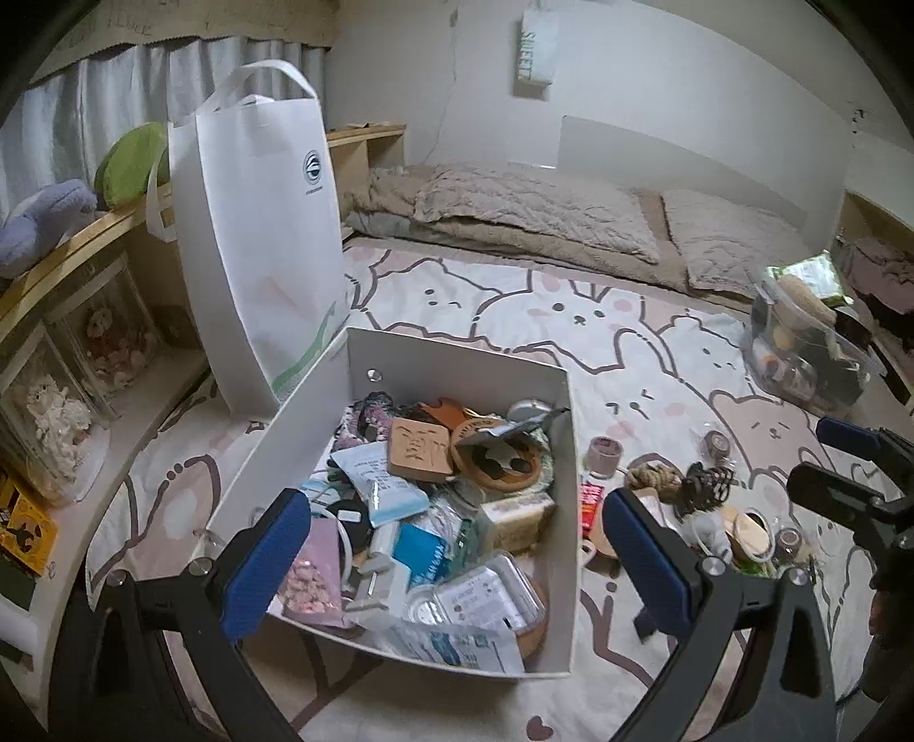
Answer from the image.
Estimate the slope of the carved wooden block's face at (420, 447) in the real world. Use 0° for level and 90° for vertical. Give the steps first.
Normal (right, down, forward): (0.26, -0.84, -0.47)
Up: (0.07, -0.75, -0.65)
Result: 16°
